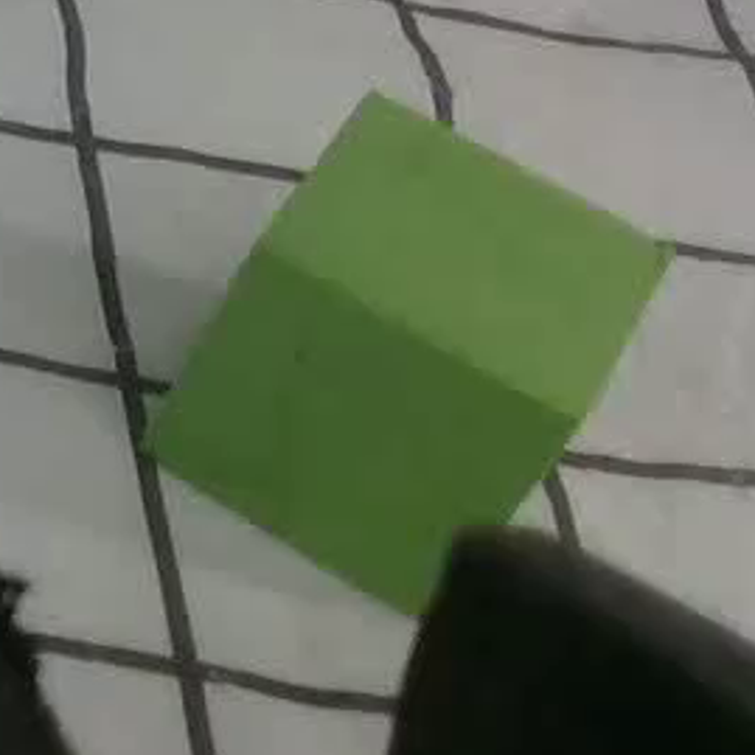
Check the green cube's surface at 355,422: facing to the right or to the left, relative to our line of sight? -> to the left
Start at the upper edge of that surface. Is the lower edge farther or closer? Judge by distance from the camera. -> farther
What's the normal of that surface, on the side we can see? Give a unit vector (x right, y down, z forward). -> (-0.31, 0.54, -0.78)
